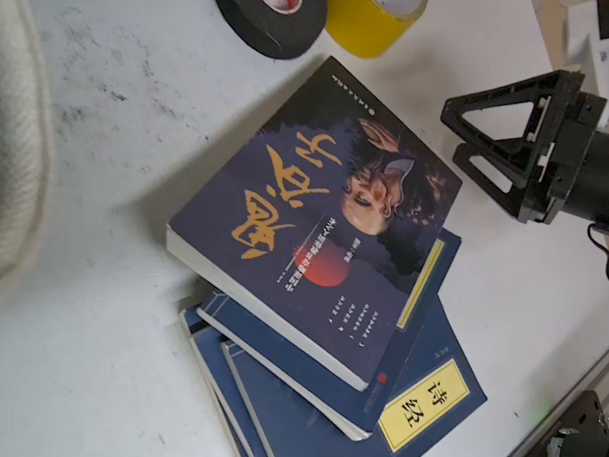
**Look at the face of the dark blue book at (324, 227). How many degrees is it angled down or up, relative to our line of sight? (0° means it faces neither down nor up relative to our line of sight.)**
Up by 33 degrees.

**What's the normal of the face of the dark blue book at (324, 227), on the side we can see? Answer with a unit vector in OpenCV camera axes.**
[0.35, -0.51, -0.79]

